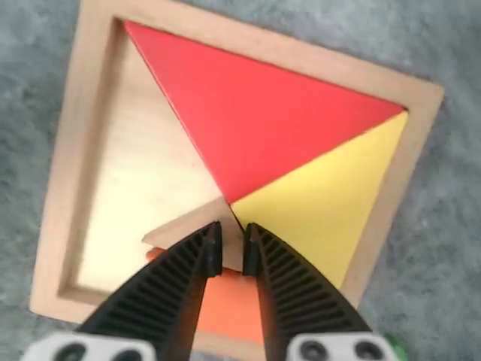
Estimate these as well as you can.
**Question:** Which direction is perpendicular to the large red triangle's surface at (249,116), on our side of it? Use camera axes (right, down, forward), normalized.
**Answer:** [-0.01, 0.26, -0.97]

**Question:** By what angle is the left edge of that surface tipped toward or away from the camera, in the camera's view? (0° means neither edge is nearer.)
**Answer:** 1 deg toward

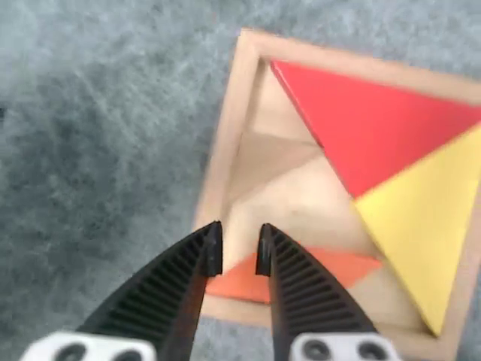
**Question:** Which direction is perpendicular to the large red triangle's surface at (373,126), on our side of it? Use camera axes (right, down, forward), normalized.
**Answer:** [0.03, 0.02, -1.00]

